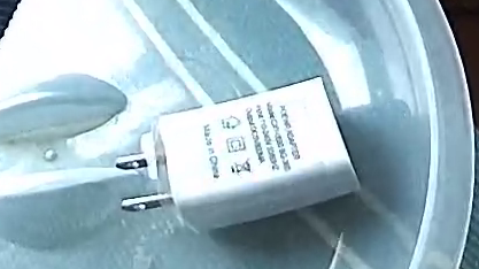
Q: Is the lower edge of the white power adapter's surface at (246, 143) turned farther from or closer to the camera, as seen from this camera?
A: Closer.
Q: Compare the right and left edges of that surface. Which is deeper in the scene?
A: Left.
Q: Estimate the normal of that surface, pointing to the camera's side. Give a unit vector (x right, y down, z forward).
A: x=-0.22, y=-0.34, z=-0.91
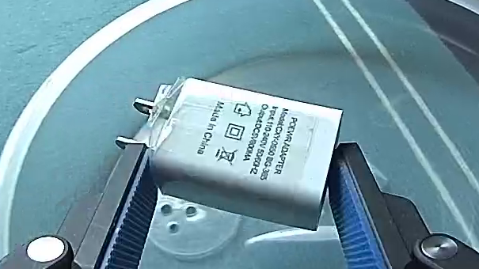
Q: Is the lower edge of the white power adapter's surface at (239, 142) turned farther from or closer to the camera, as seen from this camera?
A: Closer.
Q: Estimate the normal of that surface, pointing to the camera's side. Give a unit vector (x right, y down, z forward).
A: x=-0.11, y=-0.43, z=-0.90
